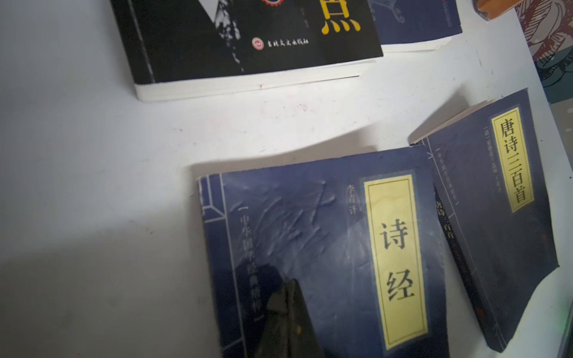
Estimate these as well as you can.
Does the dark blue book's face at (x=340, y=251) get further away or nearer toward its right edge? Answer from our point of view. Further away.
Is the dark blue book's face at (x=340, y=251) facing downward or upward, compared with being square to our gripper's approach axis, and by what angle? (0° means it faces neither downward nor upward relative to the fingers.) 31° upward.
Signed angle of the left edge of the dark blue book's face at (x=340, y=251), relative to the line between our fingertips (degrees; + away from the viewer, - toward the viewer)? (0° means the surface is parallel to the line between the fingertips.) -15
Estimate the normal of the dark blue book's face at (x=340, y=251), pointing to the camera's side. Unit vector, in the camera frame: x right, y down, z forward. [0.27, -0.07, -0.96]
